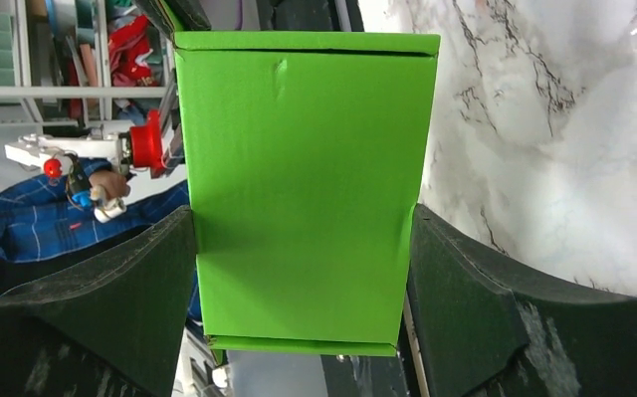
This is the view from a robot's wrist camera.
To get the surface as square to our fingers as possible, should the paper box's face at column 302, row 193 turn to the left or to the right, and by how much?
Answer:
0°.
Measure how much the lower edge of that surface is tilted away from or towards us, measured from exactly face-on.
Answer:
Away by 26°.
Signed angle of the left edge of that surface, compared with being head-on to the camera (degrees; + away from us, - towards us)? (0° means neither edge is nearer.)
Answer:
3
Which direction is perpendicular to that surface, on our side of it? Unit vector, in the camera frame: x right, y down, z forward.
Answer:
[0.00, 0.45, -0.89]
